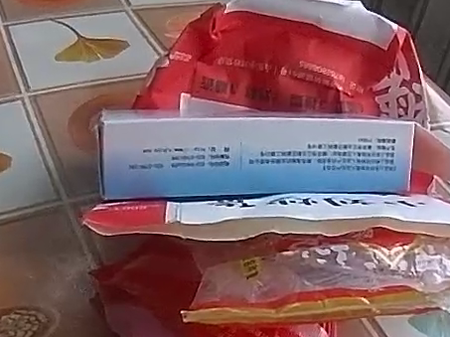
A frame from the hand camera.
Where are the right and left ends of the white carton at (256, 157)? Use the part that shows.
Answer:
(415, 160) and (98, 161)
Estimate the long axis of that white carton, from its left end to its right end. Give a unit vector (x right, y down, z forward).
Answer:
(0.98, -0.01, 0.19)
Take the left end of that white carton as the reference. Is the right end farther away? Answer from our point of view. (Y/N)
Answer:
Y
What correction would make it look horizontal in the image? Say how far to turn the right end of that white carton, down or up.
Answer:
0 degrees.
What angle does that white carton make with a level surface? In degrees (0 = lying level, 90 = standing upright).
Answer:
2 degrees.
